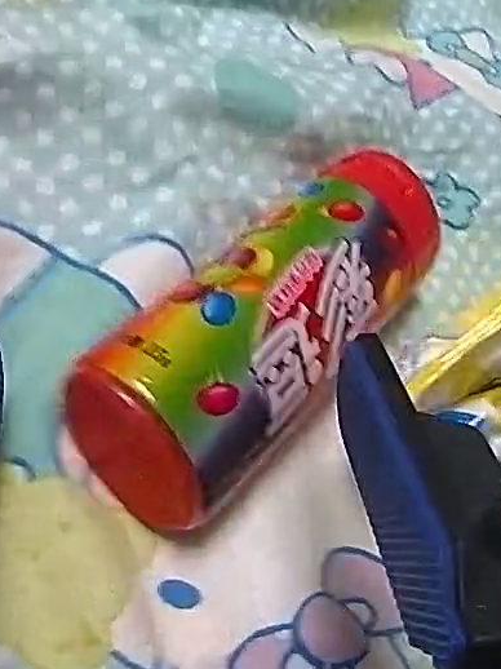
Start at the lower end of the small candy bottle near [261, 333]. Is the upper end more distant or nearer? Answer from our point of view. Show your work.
Ends: upper [414, 169]; lower [101, 489]
Axis, lower to upper (right, down, forward): [0.56, -0.56, 0.61]
Result: More distant

